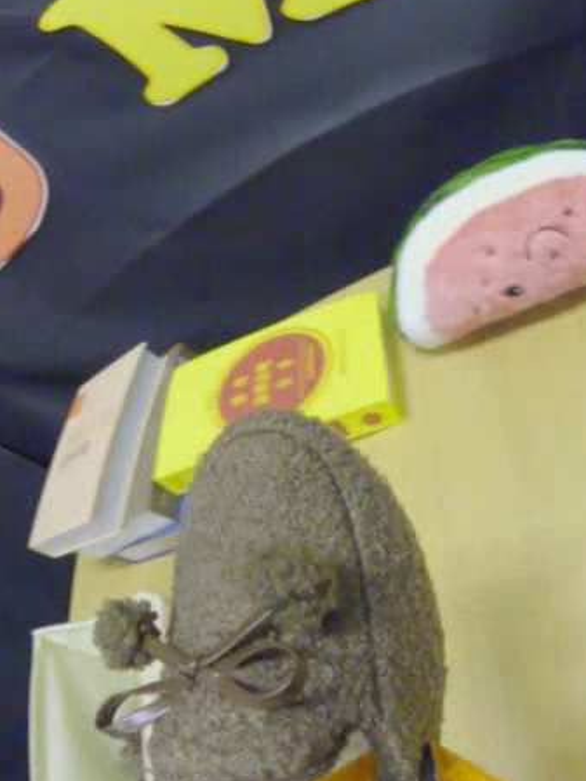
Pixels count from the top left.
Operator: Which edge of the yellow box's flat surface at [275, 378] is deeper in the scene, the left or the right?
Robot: The left edge.
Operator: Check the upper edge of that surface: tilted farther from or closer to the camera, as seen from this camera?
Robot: Farther from the camera.
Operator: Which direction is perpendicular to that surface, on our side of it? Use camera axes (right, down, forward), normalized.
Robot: x=-0.50, y=-0.57, z=-0.65
